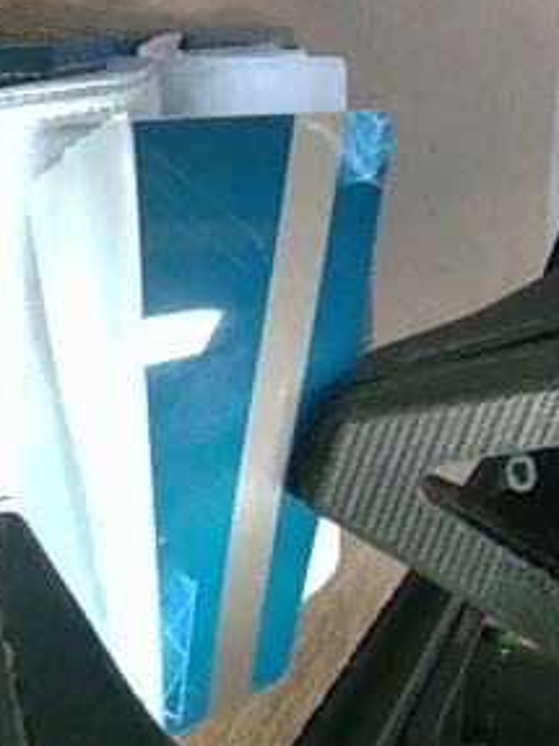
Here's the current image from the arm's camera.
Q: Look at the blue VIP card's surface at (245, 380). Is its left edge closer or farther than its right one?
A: Closer.
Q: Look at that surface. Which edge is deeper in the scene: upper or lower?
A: Lower.
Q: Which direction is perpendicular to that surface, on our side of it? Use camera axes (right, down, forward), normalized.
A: (0.73, 0.34, -0.59)
